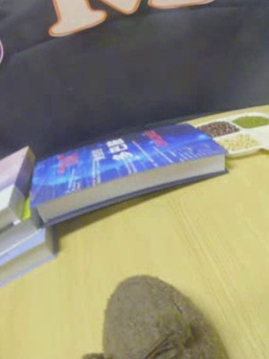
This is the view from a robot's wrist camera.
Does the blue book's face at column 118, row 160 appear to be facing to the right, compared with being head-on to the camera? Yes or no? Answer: no
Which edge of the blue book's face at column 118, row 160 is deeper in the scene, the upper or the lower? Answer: upper
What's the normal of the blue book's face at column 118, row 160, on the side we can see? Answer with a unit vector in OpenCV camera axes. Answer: (-0.17, -0.86, -0.48)
